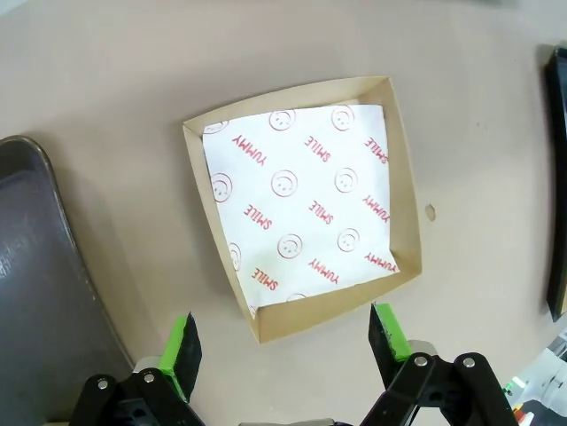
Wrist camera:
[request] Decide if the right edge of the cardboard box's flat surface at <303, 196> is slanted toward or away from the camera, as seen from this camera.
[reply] away from the camera
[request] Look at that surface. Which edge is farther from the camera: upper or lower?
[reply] the lower edge
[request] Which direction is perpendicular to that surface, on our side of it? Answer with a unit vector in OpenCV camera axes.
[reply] [0.27, 0.22, -0.94]
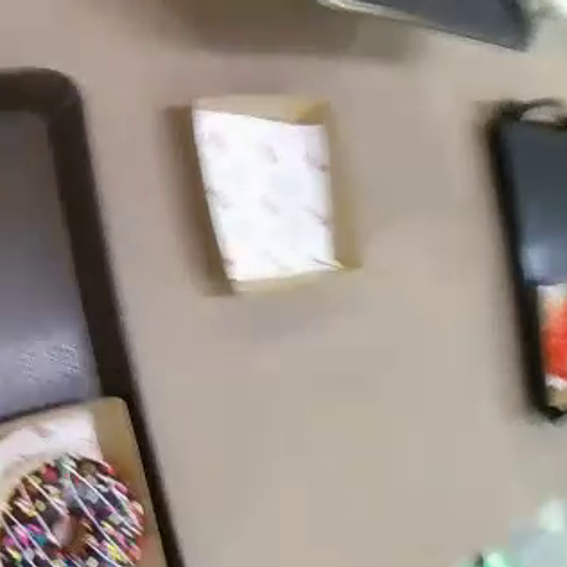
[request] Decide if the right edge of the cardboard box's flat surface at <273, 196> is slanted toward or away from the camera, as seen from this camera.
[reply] away from the camera
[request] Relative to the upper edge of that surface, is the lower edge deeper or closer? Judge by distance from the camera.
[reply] closer
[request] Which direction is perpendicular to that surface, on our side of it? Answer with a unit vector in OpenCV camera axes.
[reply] [0.61, -0.11, -0.78]
